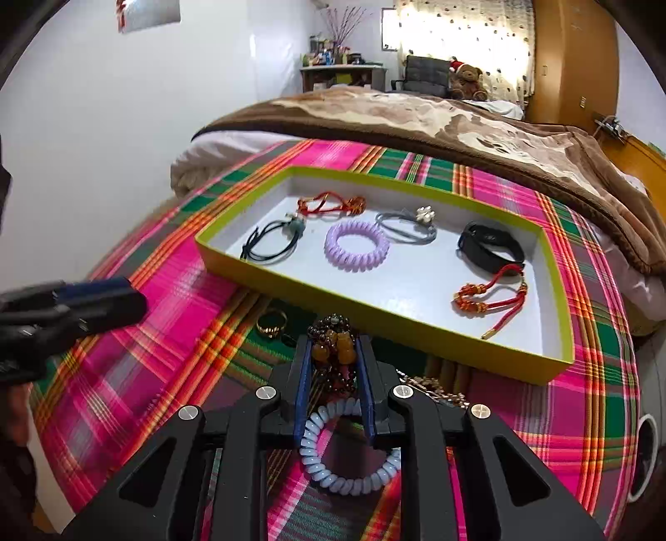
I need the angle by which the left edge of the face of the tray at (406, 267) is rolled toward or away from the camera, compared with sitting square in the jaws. 3 degrees away from the camera.
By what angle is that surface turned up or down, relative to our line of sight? 46 degrees up.
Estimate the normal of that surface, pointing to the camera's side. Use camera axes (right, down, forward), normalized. (-0.04, -0.70, -0.72)
